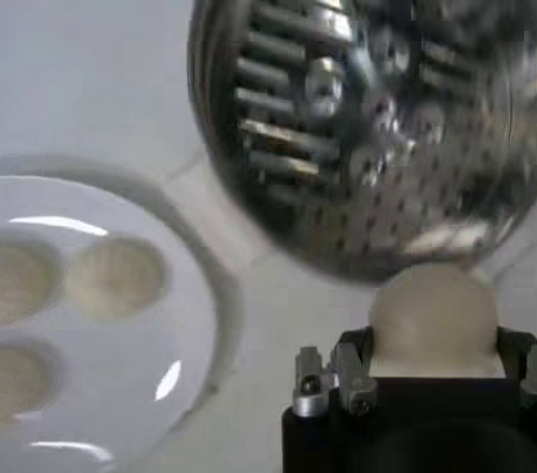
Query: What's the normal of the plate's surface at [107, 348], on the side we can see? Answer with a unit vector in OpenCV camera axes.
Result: (0.03, 0.17, -0.98)
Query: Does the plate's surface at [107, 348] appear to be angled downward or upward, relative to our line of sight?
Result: downward
